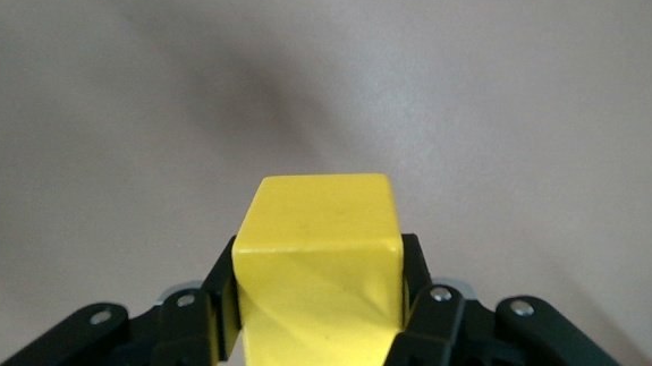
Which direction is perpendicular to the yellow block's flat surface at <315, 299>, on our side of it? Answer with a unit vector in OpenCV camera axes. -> [-0.05, 0.42, -0.91]
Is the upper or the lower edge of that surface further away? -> Lower.
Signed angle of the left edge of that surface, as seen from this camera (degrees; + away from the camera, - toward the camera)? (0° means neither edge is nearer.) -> 5
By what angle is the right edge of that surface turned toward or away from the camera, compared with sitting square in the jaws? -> 0 deg.
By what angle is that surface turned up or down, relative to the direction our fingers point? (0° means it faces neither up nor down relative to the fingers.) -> 7 deg down.
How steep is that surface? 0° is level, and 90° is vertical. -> 9 deg.
